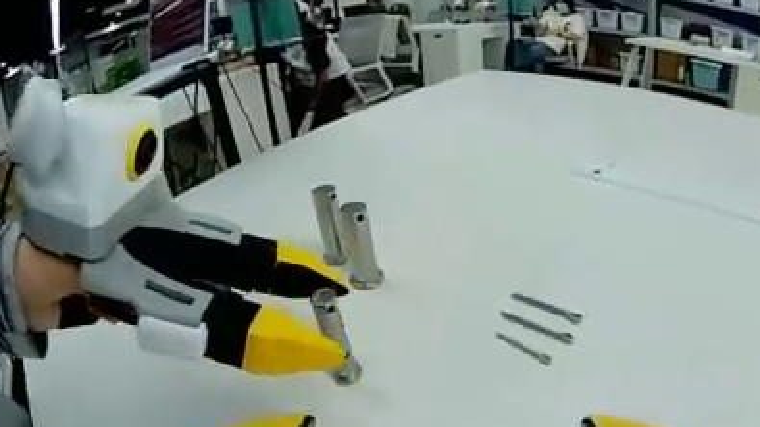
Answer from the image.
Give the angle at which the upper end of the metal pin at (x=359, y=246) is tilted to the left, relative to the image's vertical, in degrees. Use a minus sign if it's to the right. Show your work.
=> Ends: upper (x=350, y=202); lower (x=368, y=289)
Result: 12
